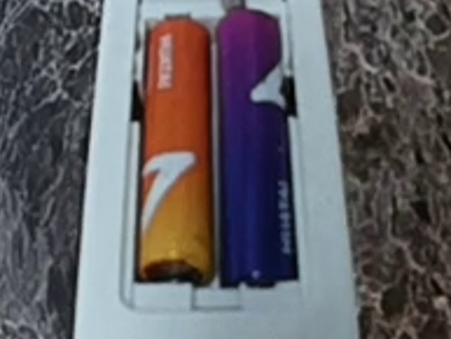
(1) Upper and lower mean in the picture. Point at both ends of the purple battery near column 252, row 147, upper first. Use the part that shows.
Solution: column 244, row 9 and column 259, row 284
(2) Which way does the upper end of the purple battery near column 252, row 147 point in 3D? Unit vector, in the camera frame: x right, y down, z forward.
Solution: (-0.03, -0.86, 0.51)
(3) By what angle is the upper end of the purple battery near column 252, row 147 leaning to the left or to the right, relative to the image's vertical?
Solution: left by 3 deg
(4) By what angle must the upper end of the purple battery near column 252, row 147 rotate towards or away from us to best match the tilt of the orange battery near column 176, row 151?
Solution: 0 deg
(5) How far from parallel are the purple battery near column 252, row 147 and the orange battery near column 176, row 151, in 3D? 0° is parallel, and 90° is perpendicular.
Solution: 0 deg
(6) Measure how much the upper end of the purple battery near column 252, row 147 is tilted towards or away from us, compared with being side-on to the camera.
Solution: away by 33 deg
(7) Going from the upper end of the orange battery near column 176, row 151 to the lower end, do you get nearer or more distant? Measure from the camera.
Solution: nearer
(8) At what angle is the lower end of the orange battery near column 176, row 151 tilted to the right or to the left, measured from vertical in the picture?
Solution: 0 deg
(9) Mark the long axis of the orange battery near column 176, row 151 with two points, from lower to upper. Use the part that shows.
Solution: column 177, row 283 and column 176, row 19
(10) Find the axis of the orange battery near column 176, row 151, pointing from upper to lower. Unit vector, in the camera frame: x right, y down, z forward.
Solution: (0.03, 0.86, -0.51)
